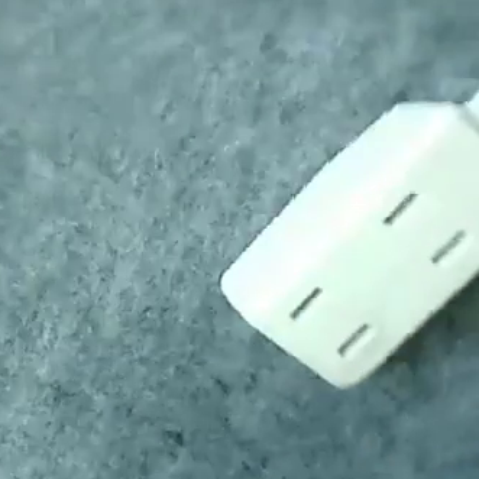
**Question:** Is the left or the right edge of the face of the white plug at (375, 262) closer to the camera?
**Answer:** The left edge.

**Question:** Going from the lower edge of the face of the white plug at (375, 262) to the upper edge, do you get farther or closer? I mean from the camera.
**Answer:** Closer.

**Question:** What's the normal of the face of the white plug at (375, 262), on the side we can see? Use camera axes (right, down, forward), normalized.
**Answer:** [0.22, 0.17, -0.96]

